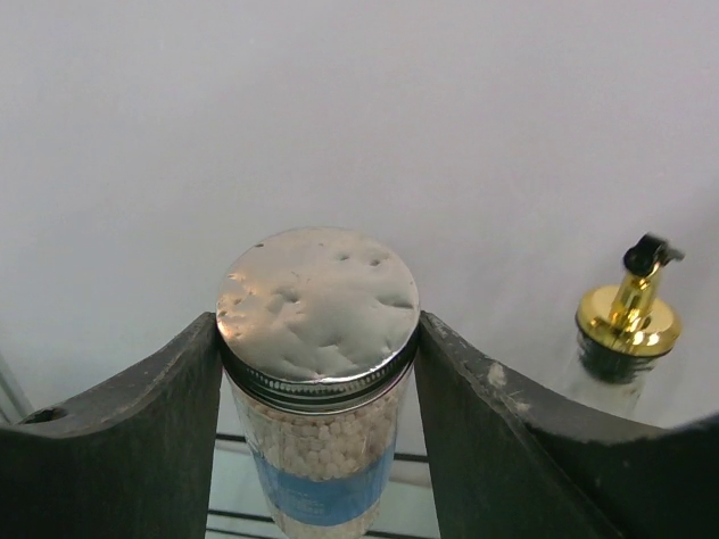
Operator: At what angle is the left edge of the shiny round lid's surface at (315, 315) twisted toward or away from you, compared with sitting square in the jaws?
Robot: away by 2°
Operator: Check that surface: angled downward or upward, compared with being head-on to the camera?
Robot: up
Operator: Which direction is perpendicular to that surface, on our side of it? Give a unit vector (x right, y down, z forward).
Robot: (0.02, -0.60, -0.80)
